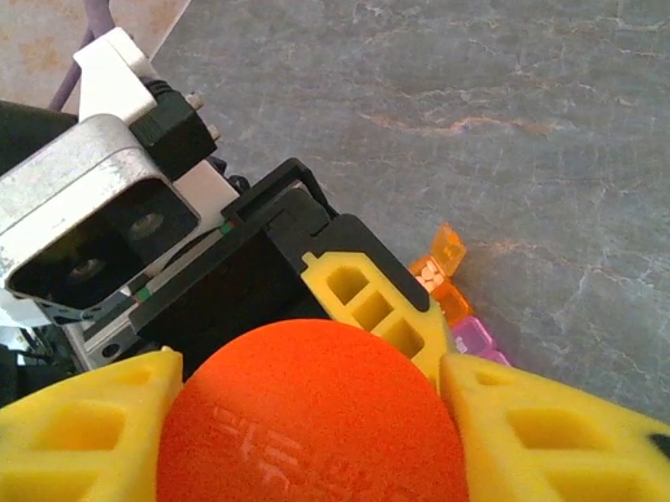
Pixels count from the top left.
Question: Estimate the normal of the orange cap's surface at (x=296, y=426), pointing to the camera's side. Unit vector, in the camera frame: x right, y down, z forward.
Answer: x=0.00, y=-0.54, z=-0.84

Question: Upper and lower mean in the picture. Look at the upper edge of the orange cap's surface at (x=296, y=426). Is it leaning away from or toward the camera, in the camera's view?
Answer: away from the camera

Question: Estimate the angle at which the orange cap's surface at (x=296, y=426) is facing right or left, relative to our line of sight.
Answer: left by 4 deg

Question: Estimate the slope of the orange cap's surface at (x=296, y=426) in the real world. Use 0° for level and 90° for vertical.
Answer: 36 deg

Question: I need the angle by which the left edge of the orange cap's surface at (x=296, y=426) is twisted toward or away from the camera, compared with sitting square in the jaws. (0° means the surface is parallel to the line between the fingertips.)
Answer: away from the camera by 1 deg

